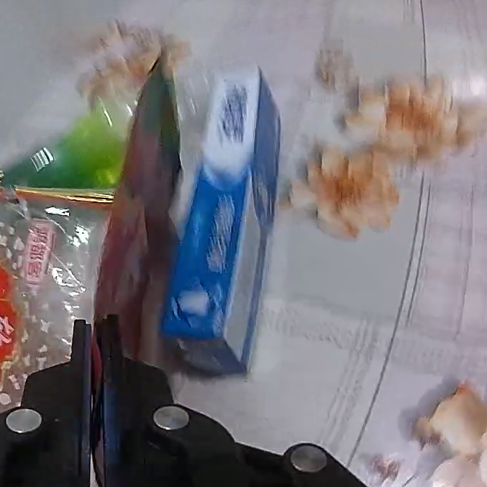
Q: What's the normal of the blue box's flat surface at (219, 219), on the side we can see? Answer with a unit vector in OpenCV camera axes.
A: x=-0.08, y=-0.58, z=-0.81
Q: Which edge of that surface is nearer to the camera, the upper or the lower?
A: lower
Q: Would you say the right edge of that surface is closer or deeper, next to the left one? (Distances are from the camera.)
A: closer
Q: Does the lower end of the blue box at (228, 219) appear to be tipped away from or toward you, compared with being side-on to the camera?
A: toward
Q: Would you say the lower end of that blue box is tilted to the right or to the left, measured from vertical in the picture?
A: left
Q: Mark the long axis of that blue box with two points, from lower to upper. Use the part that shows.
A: (197, 369) and (248, 67)
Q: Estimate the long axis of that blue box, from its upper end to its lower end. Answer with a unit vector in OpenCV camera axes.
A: x=-0.13, y=0.83, z=-0.55
